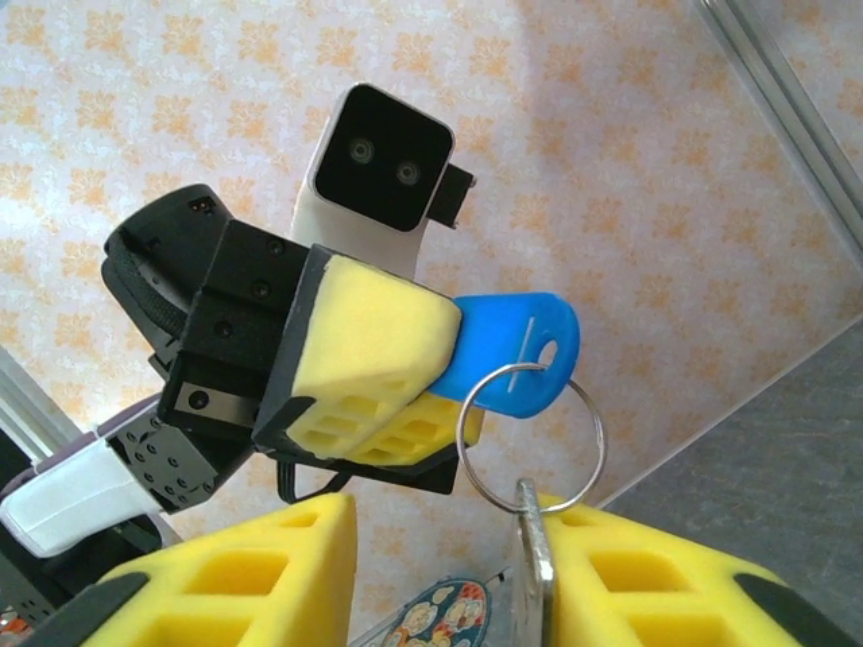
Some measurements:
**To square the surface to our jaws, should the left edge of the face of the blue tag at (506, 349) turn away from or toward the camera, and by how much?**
Turn it 54° toward the camera

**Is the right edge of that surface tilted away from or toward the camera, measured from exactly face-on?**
Toward

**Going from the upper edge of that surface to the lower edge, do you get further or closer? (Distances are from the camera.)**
Closer

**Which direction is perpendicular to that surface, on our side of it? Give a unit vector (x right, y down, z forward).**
(-0.82, -0.33, -0.47)

